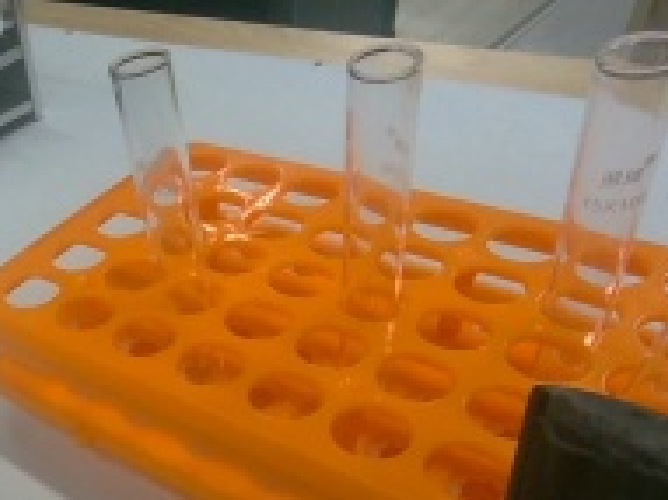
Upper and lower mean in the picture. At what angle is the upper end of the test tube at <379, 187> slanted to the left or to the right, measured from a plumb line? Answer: left by 4°
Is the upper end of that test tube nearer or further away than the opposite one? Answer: nearer
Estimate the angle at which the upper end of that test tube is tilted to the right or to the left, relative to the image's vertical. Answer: right by 4°
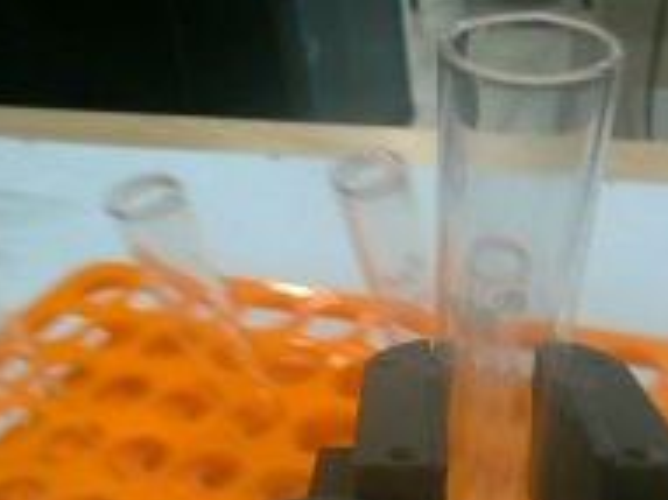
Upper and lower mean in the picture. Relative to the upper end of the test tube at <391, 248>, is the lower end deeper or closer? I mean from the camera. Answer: deeper
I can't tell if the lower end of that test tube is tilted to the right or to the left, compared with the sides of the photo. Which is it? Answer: right
